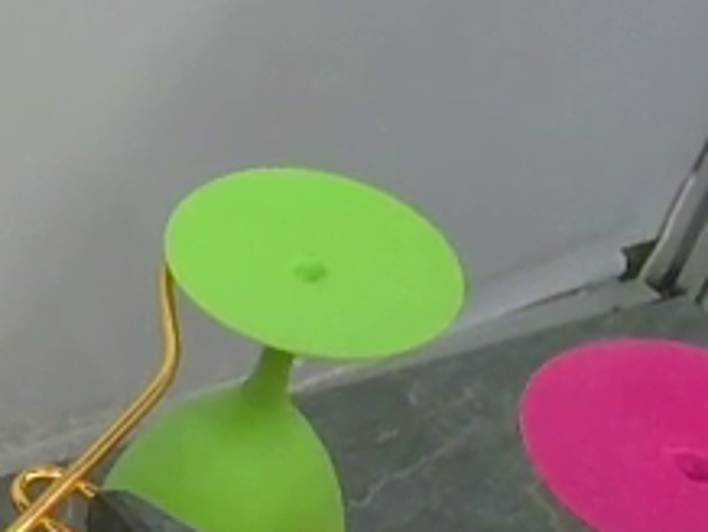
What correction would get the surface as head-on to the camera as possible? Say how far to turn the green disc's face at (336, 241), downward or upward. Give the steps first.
Normal (right, down, forward): (0.19, -0.70, -0.69)
Result: turn it downward by 46°
